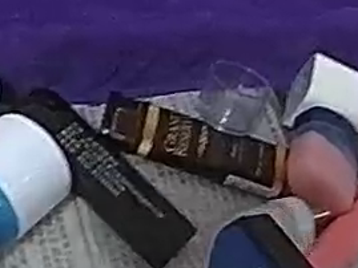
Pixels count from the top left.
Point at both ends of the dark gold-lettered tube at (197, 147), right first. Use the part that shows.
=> (294, 175) and (101, 117)
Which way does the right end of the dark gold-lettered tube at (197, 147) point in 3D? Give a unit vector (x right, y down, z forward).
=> (0.93, 0.29, 0.22)
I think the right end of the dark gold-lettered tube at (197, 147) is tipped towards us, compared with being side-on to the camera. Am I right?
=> No.
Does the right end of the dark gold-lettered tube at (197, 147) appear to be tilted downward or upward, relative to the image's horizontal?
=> Down.
